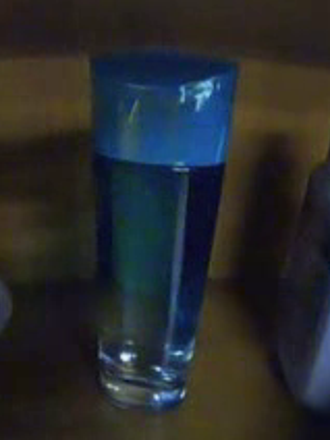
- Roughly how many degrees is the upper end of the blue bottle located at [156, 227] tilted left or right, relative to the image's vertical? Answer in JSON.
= {"direction": "right", "degrees": 6}
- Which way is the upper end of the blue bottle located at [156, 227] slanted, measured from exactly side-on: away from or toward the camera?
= toward
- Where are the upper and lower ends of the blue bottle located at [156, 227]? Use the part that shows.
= [172, 51] and [135, 407]
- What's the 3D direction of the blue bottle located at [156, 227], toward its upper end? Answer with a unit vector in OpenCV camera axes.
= x=0.09, y=-0.86, z=-0.50
